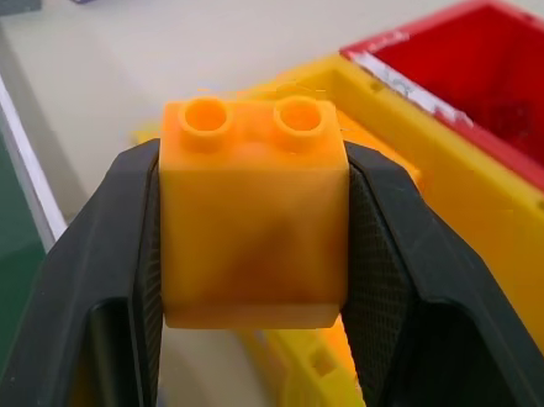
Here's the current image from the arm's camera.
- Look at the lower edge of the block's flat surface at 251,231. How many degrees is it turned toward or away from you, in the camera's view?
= away from me by 17°
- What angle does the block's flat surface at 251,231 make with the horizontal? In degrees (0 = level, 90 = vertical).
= 54°
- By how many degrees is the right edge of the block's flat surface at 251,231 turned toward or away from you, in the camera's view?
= away from me by 4°
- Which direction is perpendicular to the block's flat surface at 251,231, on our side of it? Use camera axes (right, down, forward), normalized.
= [0.12, 0.24, -0.96]
